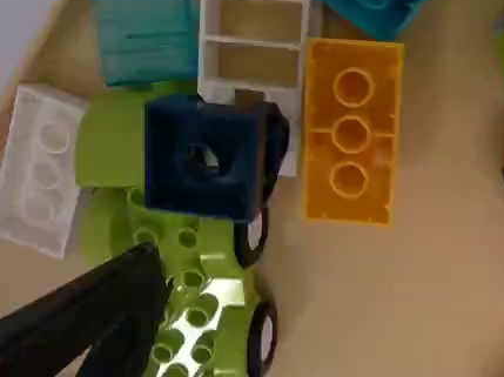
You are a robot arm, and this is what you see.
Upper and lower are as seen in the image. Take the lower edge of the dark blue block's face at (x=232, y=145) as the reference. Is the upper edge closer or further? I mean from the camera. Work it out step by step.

Normal (right, down, forward): x=-0.38, y=0.37, z=-0.85
Result: Closer

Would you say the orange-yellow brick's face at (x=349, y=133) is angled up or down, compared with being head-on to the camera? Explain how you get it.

Normal (right, down, forward): x=-0.36, y=0.34, z=-0.87
Result: Down

